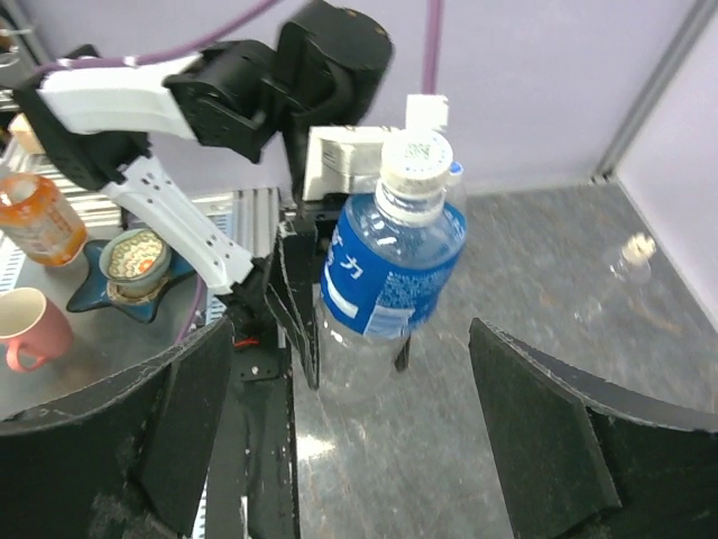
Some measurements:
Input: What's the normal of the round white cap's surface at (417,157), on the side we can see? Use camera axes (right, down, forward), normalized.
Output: (-0.09, -0.40, -0.91)
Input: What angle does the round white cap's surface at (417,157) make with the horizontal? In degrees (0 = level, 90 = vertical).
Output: 13 deg
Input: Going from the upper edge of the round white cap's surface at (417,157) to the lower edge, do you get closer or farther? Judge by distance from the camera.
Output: closer
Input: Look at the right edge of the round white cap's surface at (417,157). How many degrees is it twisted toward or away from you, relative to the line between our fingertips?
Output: toward me by 6 deg
